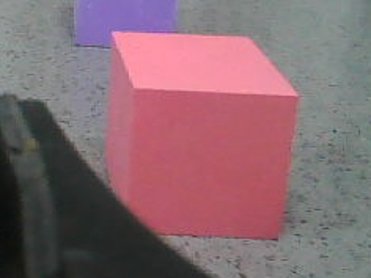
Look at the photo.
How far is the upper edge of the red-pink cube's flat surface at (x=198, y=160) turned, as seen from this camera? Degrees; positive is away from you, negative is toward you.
-30
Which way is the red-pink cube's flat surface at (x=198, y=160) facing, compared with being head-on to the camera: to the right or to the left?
right
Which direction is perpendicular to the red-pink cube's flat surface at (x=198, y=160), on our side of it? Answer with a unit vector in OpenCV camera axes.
[0.18, 0.47, -0.86]
